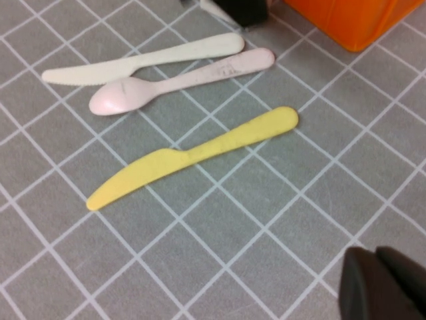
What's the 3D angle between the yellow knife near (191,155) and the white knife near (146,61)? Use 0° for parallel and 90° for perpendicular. 7°
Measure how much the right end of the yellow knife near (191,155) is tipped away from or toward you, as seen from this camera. away by 6°
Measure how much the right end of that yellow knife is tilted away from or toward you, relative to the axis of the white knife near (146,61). away by 4°
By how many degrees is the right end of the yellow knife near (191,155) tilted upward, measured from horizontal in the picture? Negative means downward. 21
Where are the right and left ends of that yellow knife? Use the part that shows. (297,114) and (82,196)
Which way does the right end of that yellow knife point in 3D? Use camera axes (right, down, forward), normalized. [0.92, -0.36, 0.15]
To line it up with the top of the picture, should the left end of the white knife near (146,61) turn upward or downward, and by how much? turn it up by 13°
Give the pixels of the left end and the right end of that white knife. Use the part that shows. (44,84) and (243,38)
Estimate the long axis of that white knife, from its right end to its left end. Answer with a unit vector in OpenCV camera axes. [-0.96, 0.25, -0.09]
